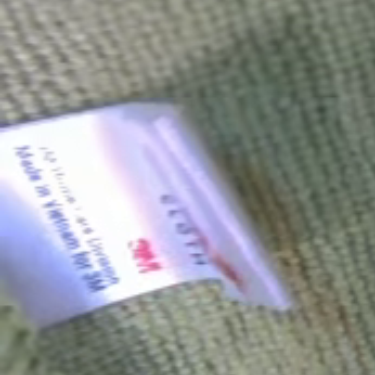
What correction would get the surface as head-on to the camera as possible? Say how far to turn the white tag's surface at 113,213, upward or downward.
turn it upward by 16 deg
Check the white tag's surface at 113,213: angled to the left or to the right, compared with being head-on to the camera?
to the left
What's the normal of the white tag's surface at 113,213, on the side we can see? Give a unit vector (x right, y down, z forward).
x=-0.44, y=0.21, z=-0.87
